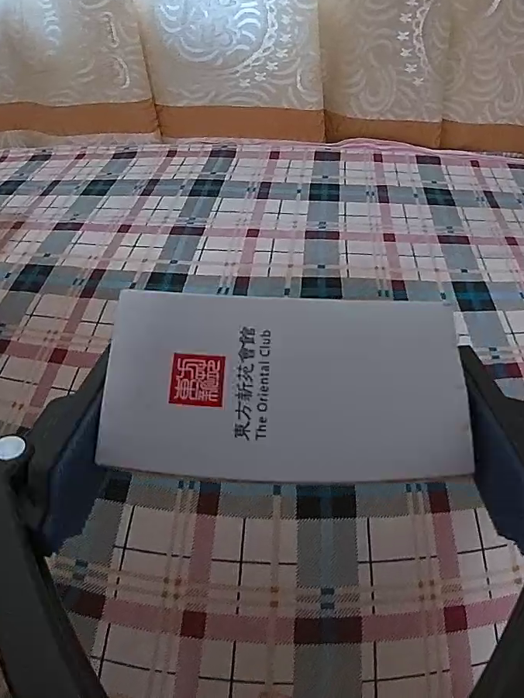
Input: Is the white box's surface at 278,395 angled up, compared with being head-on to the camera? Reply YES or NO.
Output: YES
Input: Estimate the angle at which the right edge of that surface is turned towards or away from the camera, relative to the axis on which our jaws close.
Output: away by 1°
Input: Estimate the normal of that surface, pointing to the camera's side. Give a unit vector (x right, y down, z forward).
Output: [-0.02, -0.33, -0.94]
